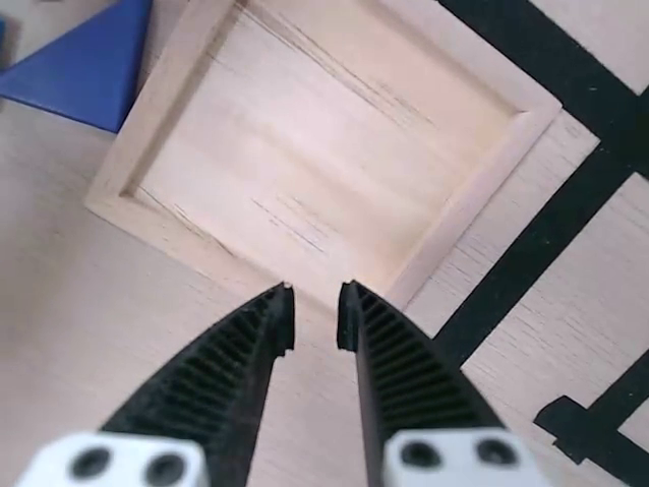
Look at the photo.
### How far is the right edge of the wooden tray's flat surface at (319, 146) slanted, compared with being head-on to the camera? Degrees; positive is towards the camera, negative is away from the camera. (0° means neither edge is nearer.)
-1

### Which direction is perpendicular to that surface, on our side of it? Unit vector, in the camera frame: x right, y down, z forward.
(0.02, 0.31, -0.95)

